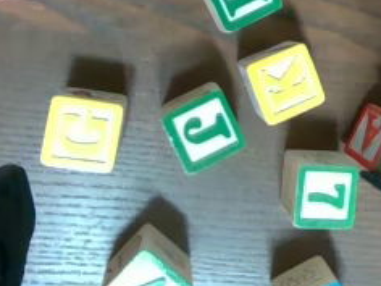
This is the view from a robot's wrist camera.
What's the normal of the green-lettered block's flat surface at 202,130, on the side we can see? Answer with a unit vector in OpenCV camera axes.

x=0.06, y=0.23, z=-0.97

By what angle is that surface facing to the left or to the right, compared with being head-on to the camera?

To the right by 5 deg.

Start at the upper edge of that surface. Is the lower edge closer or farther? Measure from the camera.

Farther.

